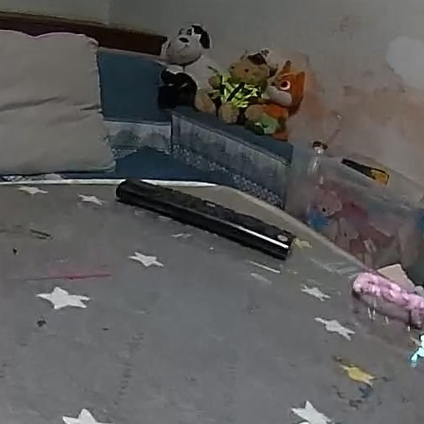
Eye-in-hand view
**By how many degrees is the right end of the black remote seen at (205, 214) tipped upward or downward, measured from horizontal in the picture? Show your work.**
Ends: right (291, 248); left (117, 185)
Result: downward by 20 degrees

